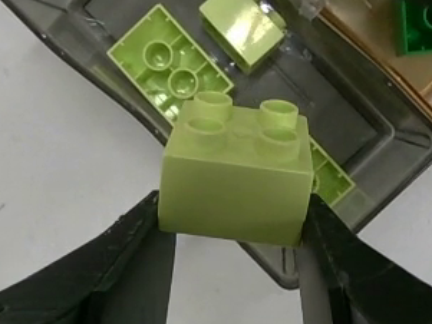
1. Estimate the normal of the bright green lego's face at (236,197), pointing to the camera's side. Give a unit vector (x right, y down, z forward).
[-0.09, 0.42, -0.90]
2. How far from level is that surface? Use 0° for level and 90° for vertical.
18 deg
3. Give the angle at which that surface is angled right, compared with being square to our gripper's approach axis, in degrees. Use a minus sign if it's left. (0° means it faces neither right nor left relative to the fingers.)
-2
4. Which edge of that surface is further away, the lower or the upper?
The lower edge
